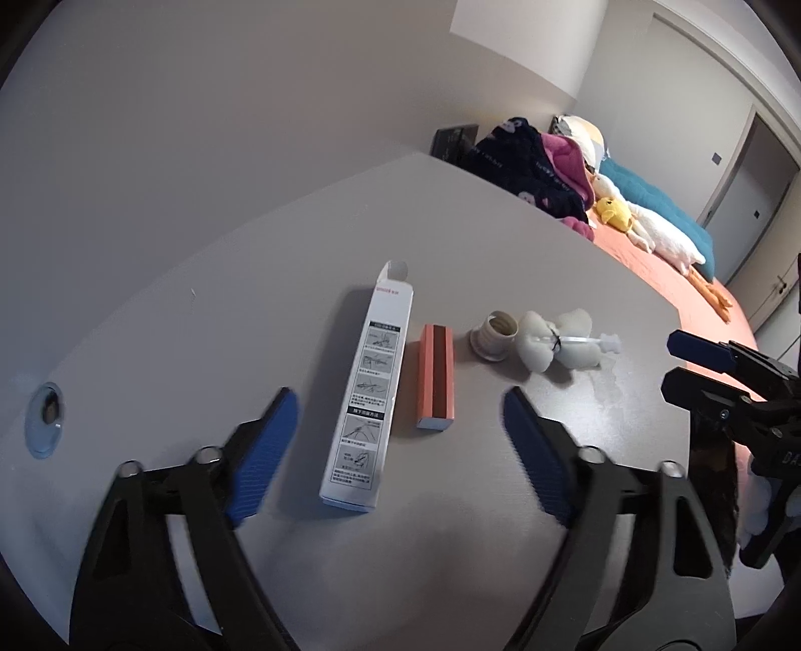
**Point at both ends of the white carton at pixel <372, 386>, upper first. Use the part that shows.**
<398, 262> and <348, 509>

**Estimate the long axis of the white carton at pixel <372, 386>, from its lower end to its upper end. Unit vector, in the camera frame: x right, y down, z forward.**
[0.13, -0.76, 0.63]

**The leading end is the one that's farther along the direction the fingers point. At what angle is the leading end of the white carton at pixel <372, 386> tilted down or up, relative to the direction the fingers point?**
34 deg up.

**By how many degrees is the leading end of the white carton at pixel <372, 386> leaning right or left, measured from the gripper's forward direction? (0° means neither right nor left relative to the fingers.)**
9 deg right.

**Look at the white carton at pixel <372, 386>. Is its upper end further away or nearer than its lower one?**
Further away.

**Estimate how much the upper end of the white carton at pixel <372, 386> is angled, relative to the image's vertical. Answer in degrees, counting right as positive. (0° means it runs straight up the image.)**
11

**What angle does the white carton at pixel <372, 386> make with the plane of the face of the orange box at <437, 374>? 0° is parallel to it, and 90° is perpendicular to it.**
1 deg.

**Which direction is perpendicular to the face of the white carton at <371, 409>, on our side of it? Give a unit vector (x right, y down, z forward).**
[0.16, -0.62, -0.77]

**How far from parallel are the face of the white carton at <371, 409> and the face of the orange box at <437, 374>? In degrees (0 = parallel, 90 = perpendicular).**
5 deg.

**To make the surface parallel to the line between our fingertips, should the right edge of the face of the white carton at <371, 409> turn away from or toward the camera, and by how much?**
Turn it 8 deg toward the camera.

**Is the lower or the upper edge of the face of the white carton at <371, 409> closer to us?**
Lower.

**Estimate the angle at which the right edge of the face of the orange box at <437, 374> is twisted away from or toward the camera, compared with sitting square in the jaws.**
4 deg away.

